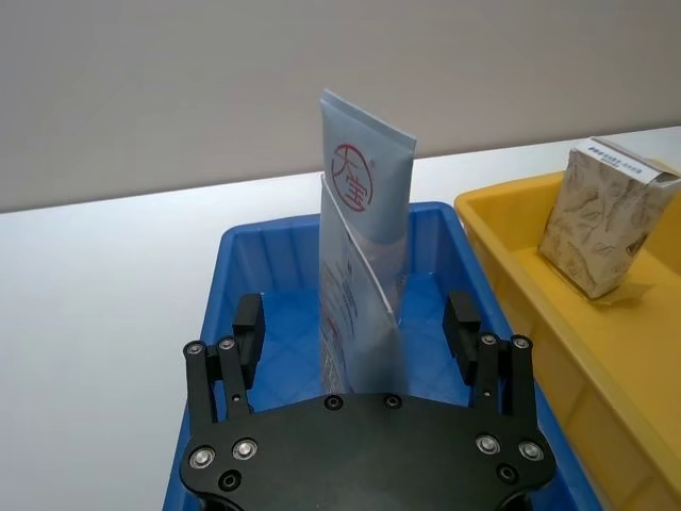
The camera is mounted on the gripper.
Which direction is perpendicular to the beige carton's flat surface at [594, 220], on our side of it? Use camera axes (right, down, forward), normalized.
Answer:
(-0.94, 0.24, -0.24)
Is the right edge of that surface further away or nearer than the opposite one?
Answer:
Nearer
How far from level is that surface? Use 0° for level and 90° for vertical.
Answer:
87°
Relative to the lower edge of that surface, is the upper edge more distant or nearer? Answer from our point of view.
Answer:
Nearer
